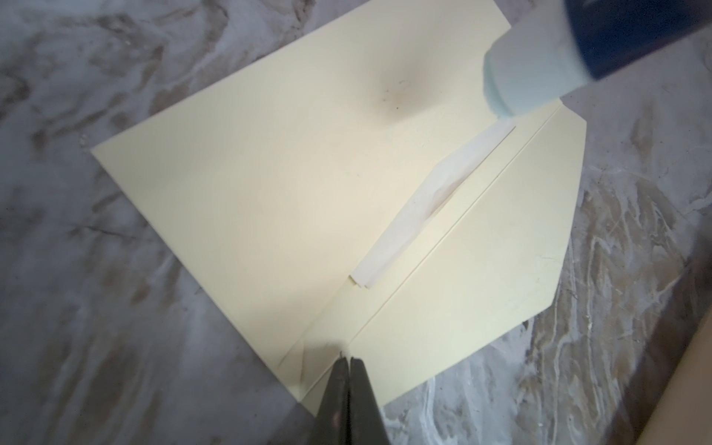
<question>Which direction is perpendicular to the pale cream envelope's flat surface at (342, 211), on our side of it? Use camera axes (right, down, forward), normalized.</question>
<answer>(0.31, -0.19, -0.93)</answer>
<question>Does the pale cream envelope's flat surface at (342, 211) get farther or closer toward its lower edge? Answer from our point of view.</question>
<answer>closer</answer>
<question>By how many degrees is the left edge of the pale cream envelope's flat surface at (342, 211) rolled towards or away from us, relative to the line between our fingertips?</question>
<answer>towards by 16 deg</answer>
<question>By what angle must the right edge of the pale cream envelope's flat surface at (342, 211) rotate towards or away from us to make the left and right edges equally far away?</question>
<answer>turn it towards us by 15 deg</answer>
